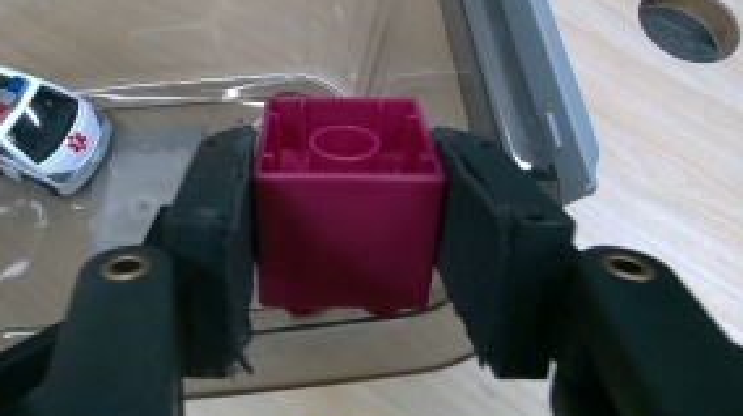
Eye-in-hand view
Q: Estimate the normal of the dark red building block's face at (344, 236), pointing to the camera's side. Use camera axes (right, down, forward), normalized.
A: [0.06, 0.50, -0.86]
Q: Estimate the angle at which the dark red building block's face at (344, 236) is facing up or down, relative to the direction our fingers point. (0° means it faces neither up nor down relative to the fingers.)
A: down by 5 deg
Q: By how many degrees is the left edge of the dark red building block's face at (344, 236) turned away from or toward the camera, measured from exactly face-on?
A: toward by 1 deg
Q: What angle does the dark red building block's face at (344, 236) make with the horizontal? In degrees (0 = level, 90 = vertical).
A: 49 deg
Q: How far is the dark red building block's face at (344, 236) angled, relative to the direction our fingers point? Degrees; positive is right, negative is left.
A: -4
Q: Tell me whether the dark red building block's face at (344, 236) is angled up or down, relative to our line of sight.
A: down
